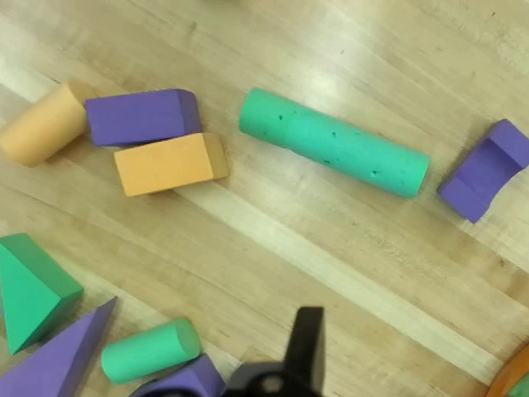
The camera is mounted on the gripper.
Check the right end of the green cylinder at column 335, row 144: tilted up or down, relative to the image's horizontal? Down.
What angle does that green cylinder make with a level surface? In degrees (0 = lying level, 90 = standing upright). 3°.
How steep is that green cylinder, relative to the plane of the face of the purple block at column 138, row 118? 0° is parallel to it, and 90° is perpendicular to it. 4°.
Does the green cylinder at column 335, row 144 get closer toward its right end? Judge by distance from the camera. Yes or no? Yes.
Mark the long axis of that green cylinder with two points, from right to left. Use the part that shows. column 421, row 182 and column 243, row 103
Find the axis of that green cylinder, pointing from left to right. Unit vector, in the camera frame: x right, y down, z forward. [0.88, 0.39, -0.25]
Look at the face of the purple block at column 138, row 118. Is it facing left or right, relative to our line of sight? Left.
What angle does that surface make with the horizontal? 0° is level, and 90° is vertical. 1°.
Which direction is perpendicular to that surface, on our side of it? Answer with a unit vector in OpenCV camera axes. [-0.22, 0.04, -0.97]
